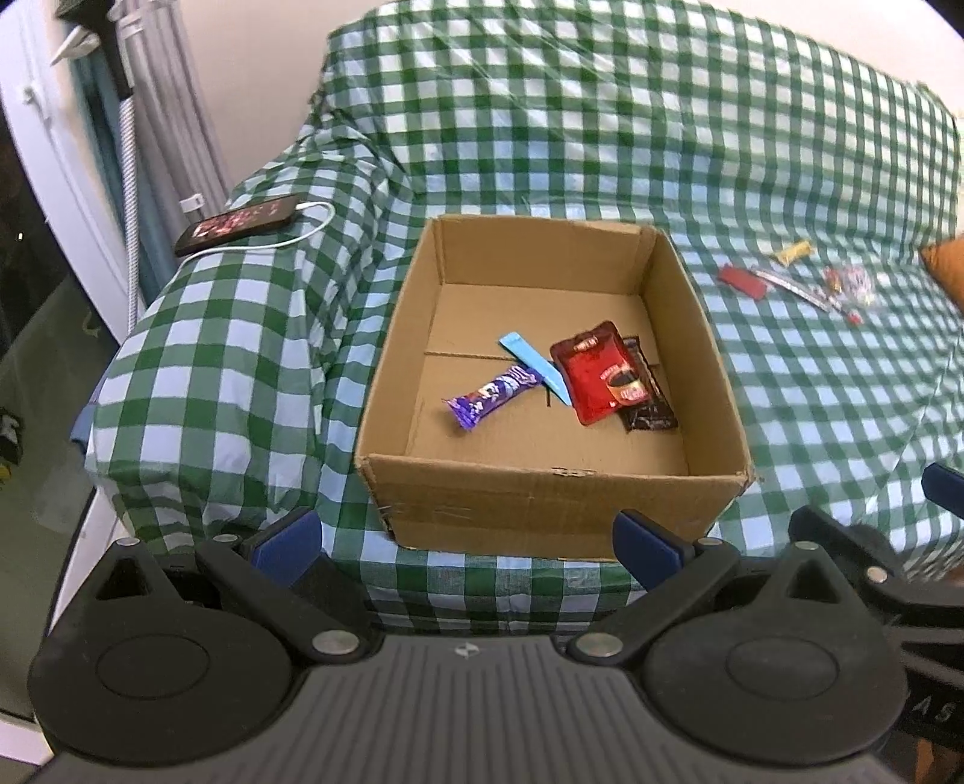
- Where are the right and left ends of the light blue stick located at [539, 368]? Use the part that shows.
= [574, 402] and [504, 334]
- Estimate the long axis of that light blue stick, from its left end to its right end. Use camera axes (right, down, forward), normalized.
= x=0.60, y=0.66, z=-0.46
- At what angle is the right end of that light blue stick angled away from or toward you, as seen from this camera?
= 25 degrees toward
